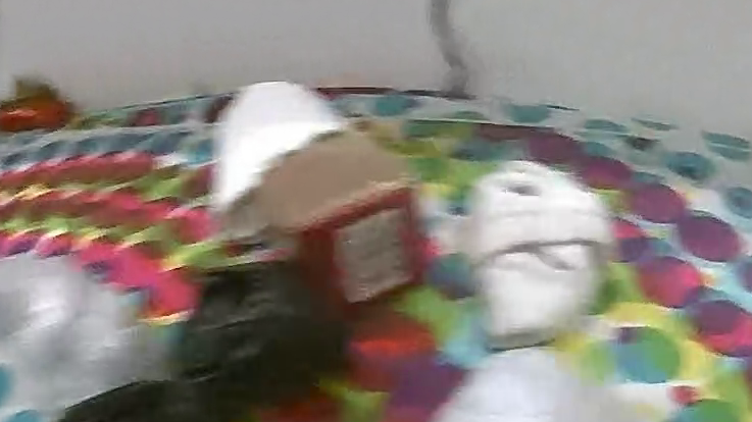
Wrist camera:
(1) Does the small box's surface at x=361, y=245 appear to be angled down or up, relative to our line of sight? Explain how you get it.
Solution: Normal (right, down, forward): (0.36, 0.49, -0.79)
Result: Down.
